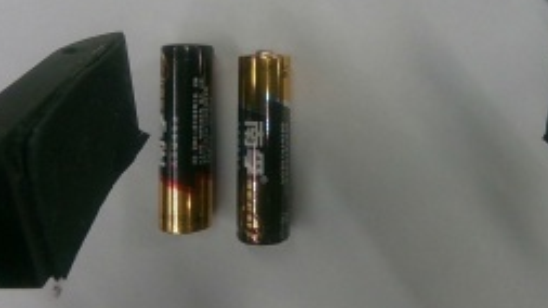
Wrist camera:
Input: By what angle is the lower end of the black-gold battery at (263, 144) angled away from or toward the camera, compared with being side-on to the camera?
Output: away from the camera by 7 degrees
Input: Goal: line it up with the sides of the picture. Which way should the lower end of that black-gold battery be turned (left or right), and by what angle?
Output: turn it left by 2 degrees
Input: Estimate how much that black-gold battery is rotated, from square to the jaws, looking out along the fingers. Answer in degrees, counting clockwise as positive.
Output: -3
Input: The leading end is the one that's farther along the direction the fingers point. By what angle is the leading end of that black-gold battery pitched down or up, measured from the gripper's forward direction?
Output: up by 69 degrees
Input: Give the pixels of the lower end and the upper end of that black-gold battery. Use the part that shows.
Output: (267, 243) and (260, 50)
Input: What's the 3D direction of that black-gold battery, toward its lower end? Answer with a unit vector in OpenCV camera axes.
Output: x=0.04, y=0.99, z=0.14
